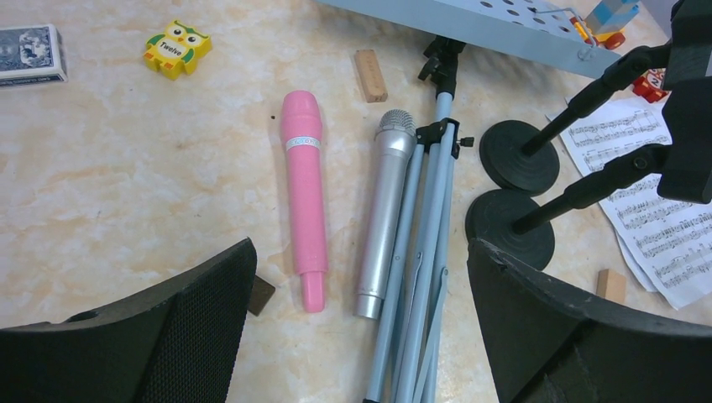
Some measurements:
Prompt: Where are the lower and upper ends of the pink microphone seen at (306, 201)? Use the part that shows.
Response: (314, 312) and (298, 91)

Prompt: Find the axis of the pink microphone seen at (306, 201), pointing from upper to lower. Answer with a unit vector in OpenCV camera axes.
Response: x=0.11, y=0.95, z=-0.30

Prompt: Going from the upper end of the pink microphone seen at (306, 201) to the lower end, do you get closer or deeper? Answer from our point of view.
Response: closer

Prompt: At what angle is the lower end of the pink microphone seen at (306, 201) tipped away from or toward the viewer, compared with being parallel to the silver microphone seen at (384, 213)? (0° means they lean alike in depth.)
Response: away from the viewer by 1 degree

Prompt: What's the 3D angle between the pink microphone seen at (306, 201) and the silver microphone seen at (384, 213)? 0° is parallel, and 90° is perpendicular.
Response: 16 degrees

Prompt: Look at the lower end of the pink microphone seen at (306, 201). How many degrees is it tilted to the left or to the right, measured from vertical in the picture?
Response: to the right by 4 degrees

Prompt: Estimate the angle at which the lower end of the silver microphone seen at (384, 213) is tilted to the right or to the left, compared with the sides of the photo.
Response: to the left by 9 degrees

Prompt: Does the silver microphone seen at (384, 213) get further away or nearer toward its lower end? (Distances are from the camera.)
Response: nearer

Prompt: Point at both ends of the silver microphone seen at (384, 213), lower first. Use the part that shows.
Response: (367, 317) and (400, 109)

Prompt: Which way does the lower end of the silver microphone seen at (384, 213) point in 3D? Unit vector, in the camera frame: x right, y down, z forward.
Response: x=-0.17, y=0.92, z=-0.35

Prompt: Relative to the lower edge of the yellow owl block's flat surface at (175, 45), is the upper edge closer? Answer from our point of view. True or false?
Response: false

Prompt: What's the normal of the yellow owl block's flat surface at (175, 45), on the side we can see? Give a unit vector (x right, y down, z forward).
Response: x=0.21, y=-0.38, z=-0.90

